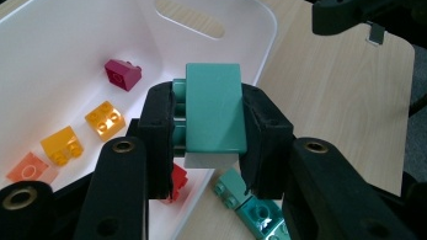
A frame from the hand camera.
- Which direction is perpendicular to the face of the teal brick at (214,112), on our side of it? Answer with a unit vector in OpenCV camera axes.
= [0.09, -0.36, -0.93]
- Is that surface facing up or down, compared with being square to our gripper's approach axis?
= up
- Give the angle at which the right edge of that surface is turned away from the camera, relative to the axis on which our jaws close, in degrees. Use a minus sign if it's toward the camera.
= -1
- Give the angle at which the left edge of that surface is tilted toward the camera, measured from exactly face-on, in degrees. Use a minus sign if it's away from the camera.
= 6
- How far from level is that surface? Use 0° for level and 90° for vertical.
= 8°
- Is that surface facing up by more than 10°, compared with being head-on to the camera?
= yes
